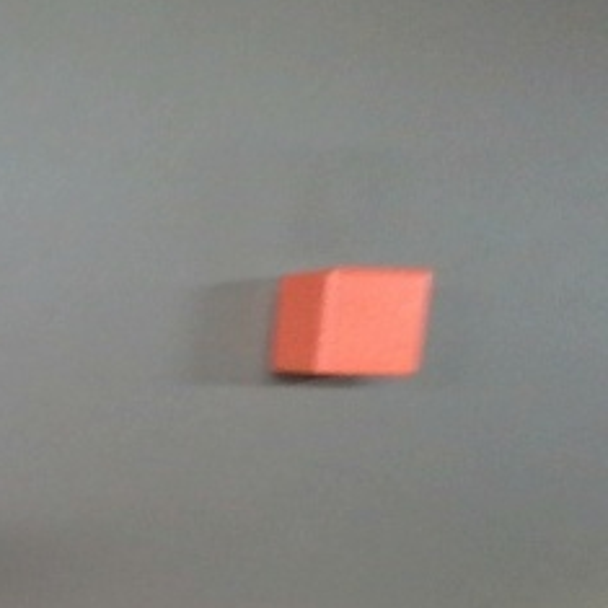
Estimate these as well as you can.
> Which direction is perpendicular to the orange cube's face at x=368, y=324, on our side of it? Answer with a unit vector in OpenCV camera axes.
(0.46, 0.01, -0.89)
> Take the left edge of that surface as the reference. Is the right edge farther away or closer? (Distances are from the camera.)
Farther away.
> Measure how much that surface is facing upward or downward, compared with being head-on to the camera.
Down by 2 degrees.
